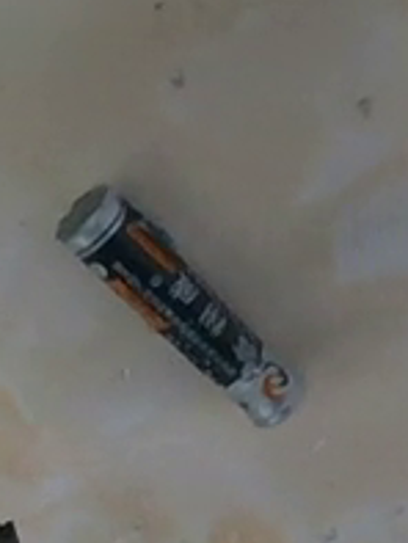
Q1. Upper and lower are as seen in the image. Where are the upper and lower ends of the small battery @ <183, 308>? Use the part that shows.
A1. <77, 200> and <287, 415>

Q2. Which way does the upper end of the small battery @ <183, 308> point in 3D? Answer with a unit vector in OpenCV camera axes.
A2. x=-0.61, y=-0.65, z=-0.46

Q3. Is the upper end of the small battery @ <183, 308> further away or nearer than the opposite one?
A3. nearer

